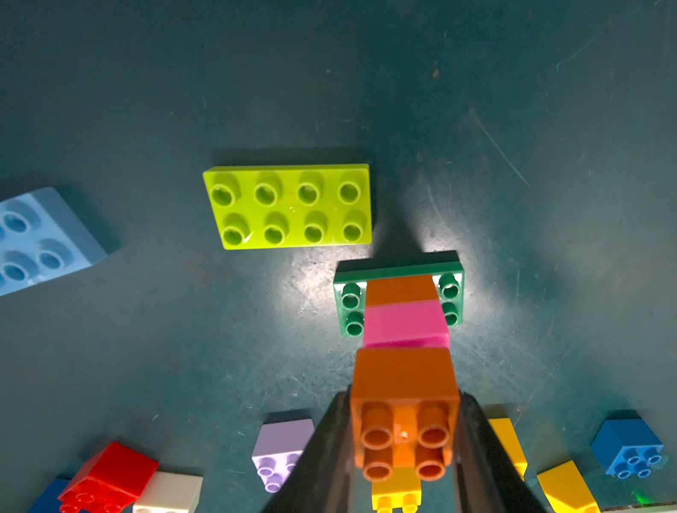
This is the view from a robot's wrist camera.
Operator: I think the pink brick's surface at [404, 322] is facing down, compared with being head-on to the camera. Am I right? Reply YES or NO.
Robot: NO
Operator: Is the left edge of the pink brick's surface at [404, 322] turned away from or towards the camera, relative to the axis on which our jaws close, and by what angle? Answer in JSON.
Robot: {"direction": "none", "degrees": 0}
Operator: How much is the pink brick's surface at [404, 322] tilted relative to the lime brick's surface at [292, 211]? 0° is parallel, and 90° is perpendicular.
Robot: 83 degrees.
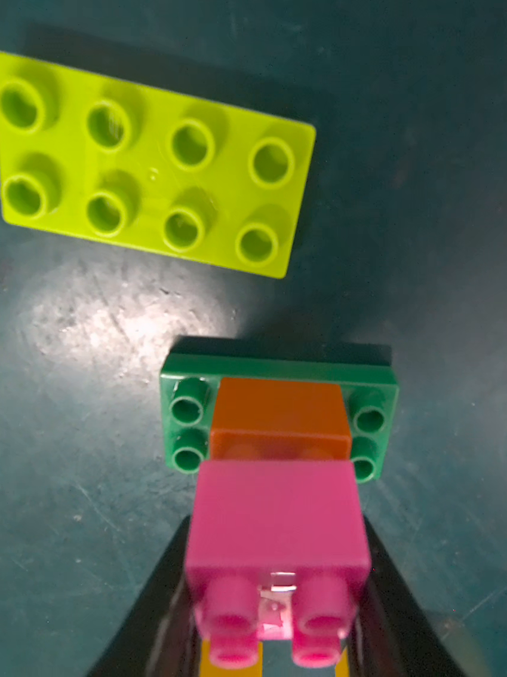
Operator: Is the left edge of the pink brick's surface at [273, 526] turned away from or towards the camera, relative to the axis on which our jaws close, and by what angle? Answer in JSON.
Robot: {"direction": "towards", "degrees": 4}
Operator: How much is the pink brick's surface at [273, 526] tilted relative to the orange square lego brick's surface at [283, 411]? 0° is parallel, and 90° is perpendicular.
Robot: 11 degrees.
